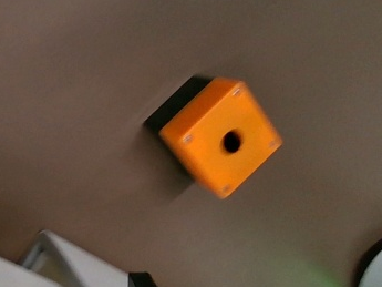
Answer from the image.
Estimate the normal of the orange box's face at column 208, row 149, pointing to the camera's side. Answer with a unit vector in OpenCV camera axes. x=0.55, y=0.24, z=-0.80
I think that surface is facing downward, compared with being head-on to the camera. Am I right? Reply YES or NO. YES
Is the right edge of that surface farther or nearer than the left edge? Farther
